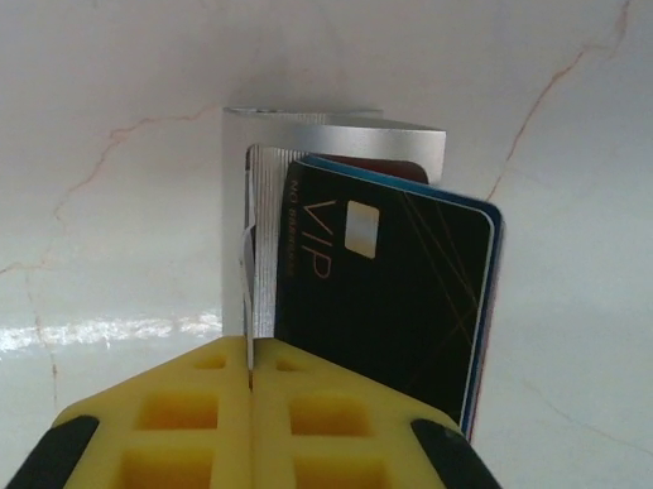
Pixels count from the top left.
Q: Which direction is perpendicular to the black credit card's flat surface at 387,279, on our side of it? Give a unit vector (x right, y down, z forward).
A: (-0.66, 0.17, -0.73)
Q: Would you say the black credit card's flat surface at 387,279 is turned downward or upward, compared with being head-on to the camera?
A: down
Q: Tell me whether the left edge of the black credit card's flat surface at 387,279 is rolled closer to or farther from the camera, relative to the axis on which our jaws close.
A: farther
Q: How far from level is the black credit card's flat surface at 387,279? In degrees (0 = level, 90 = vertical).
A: 52 degrees
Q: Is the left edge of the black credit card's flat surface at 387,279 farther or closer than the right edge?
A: farther
